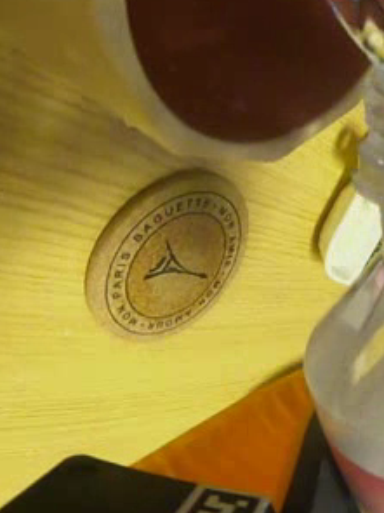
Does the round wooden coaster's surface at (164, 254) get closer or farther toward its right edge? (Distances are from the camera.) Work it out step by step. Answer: Normal (right, down, forward): x=0.69, y=0.45, z=-0.57
Result: farther
